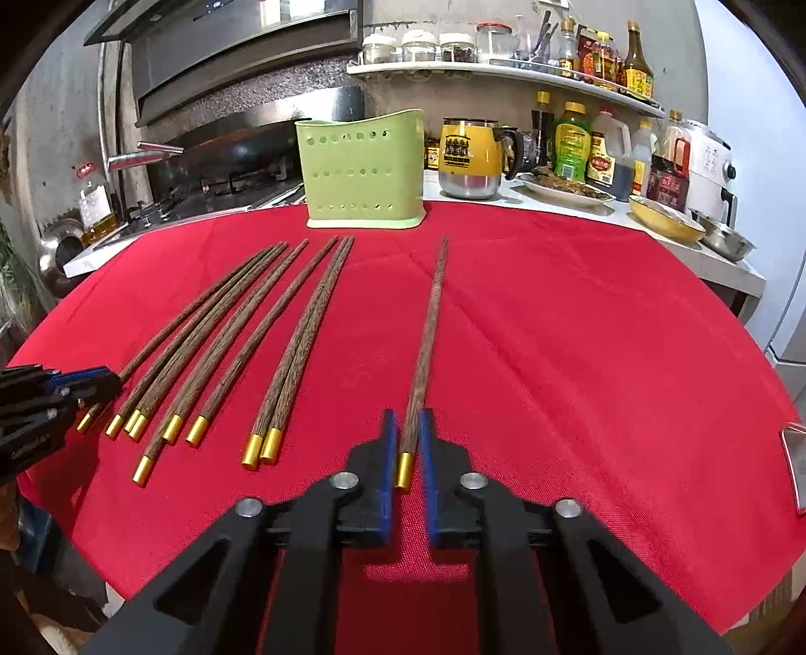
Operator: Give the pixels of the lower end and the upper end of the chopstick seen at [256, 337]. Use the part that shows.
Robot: [190, 444] and [336, 237]
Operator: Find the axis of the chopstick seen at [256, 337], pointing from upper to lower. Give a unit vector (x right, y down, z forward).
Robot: (-0.13, 0.60, -0.79)
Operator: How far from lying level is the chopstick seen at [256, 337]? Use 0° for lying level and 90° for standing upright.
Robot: 1°.
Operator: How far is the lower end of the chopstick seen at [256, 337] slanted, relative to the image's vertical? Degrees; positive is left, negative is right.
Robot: 35
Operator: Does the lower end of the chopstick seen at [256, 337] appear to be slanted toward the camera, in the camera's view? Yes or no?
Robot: Yes.
